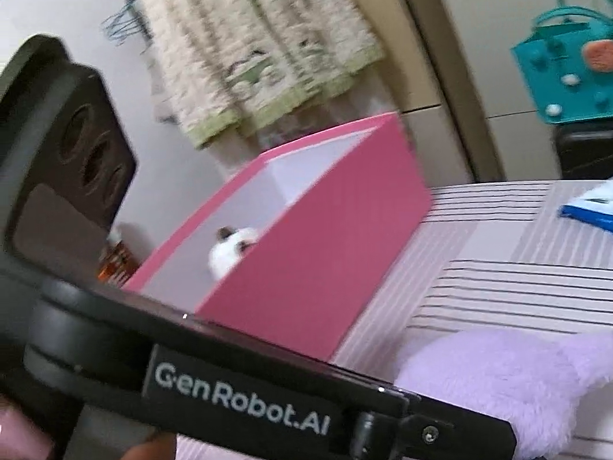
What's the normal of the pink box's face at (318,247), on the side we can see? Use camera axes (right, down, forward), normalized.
x=0.68, y=-0.09, z=-0.72
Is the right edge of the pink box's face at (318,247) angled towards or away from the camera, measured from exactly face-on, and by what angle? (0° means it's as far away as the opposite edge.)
Away by 45°
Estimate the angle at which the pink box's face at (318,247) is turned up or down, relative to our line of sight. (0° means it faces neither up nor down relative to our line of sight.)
Up by 5°
